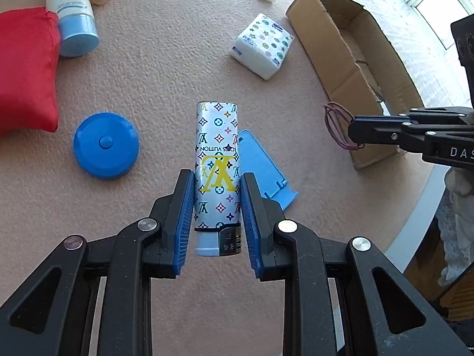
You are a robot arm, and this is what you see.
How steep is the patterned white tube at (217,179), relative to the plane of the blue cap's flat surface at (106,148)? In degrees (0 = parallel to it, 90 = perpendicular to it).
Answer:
2 degrees
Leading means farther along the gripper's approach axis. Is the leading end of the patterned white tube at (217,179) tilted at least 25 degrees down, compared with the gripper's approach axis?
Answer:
No
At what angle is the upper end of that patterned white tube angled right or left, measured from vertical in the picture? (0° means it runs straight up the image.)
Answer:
Left by 1 degree
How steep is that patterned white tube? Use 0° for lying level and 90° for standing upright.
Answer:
2 degrees
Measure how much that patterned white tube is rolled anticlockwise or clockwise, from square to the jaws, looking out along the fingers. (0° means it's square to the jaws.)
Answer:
Anticlockwise by 2 degrees
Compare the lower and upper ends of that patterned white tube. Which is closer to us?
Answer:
Lower
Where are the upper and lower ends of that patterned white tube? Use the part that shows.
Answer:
(215,101) and (219,256)
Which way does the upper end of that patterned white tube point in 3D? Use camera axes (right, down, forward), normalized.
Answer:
(-0.05, -0.98, 0.19)
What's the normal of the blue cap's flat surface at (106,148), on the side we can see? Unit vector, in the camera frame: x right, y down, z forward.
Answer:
(0.43, -0.23, -0.87)
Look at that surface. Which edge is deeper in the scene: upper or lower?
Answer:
Upper
